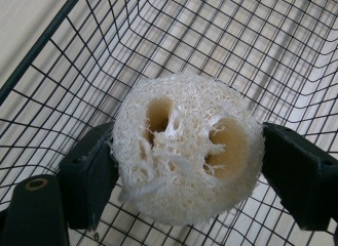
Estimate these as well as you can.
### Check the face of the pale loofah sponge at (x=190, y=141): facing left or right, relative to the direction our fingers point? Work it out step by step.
Normal (right, down, forward): x=0.18, y=-0.23, z=-0.96
Fingers: x=0.00, y=-0.30, z=0.95
Result: right

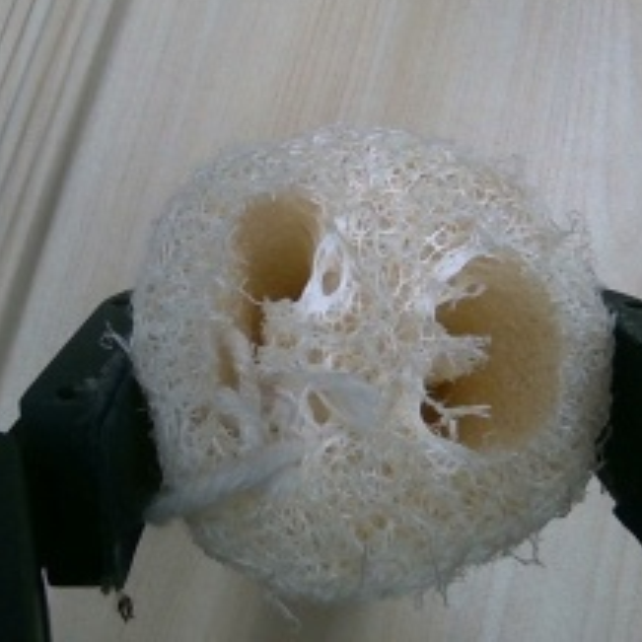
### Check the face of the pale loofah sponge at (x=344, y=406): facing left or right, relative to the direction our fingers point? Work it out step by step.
Normal (right, down, forward): x=0.15, y=-0.27, z=-0.95
Fingers: x=-0.01, y=-0.35, z=0.94
Result: right

